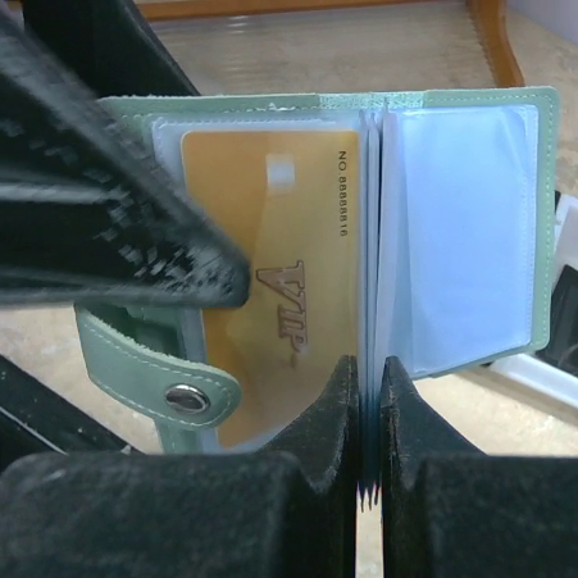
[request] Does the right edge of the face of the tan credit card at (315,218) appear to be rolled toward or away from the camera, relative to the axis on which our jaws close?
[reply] away from the camera
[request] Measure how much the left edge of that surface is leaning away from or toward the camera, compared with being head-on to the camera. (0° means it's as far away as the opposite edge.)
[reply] toward the camera by 11°
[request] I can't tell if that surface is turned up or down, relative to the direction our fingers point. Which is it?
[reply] up
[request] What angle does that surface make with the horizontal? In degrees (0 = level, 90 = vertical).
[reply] 37°
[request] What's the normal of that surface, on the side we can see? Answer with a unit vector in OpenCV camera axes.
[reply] x=0.14, y=0.25, z=-0.96
